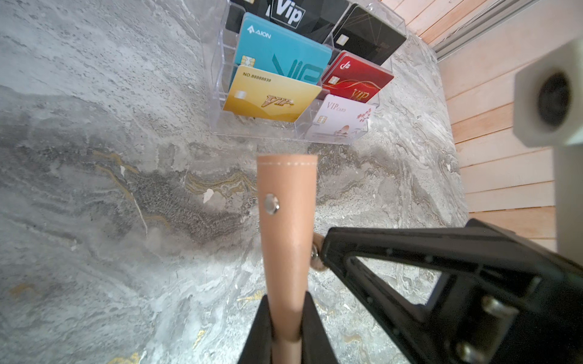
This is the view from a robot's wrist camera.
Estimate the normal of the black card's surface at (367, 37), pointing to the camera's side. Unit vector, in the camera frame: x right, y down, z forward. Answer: [0.25, 0.92, -0.29]
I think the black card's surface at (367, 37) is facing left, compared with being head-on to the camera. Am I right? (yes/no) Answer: no
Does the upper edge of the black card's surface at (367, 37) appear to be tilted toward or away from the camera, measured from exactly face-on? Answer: toward
